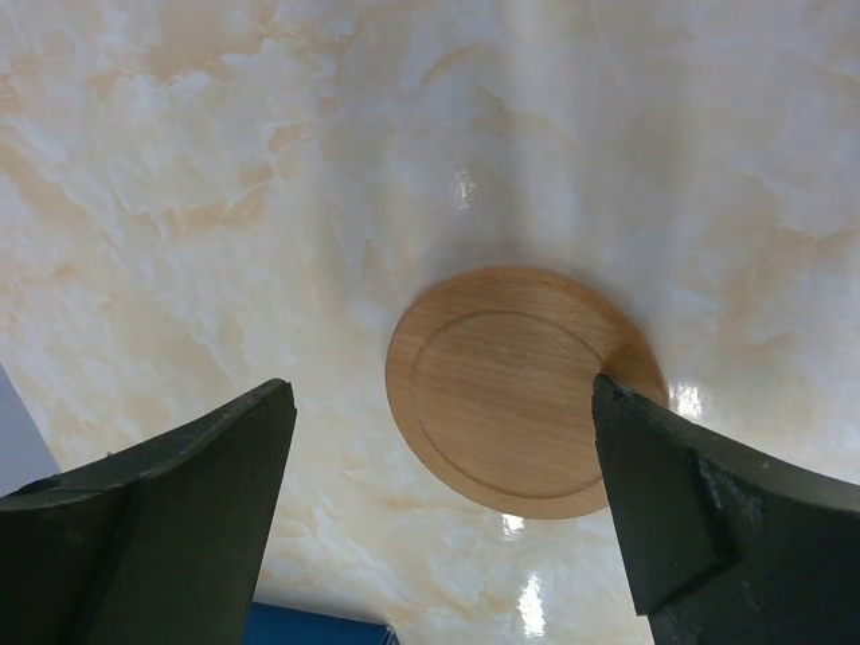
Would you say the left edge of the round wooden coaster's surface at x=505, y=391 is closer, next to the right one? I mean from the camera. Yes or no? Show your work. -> Normal (right, down, forward): (-0.41, 0.40, -0.82)
Result: No
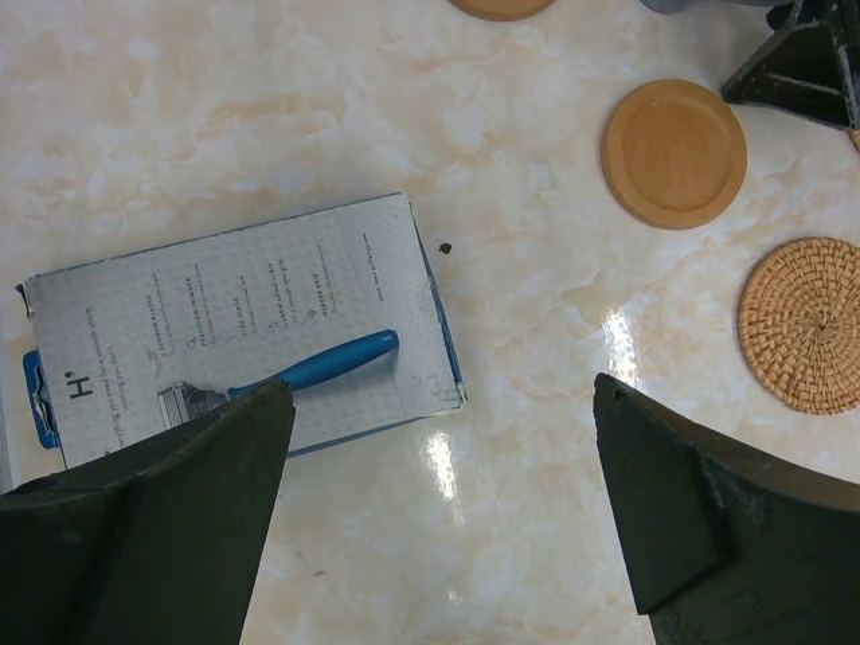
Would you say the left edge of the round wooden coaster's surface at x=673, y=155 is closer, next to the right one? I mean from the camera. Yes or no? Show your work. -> Normal (right, down, forward): (0.09, -0.05, -0.99)
Result: Yes
